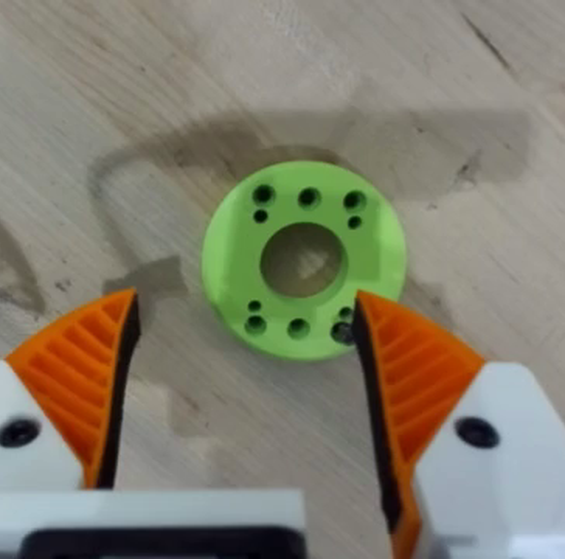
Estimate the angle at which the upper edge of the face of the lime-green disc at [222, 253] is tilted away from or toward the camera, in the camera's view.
11 degrees toward.
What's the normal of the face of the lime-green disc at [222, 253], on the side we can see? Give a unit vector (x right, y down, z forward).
(0.07, 0.24, -0.97)
